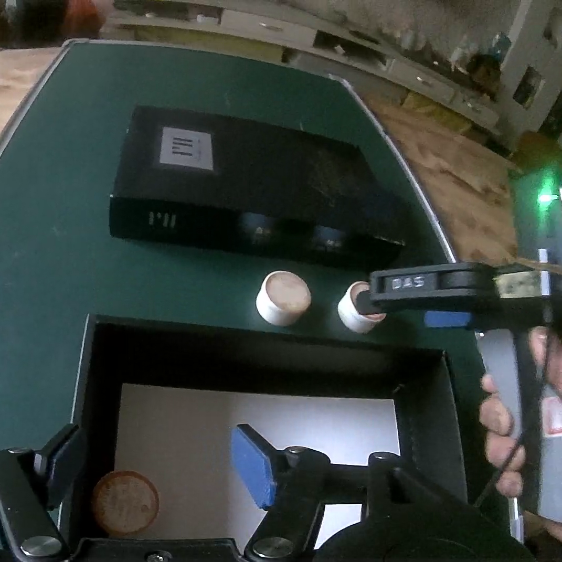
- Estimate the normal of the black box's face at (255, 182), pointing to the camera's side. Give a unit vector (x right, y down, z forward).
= x=0.34, y=-0.58, z=-0.74
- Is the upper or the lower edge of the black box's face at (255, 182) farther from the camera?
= The upper edge
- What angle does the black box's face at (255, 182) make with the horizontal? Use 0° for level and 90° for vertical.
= 2°
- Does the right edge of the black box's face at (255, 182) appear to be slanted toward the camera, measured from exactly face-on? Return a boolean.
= False
